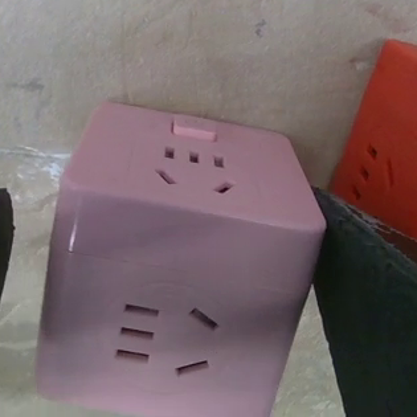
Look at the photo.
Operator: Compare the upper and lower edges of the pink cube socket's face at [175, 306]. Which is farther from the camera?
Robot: lower
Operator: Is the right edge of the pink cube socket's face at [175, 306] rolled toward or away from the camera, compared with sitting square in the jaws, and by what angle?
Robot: toward by 1°
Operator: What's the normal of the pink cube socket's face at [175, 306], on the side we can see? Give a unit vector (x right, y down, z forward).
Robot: [0.06, 0.42, -0.90]
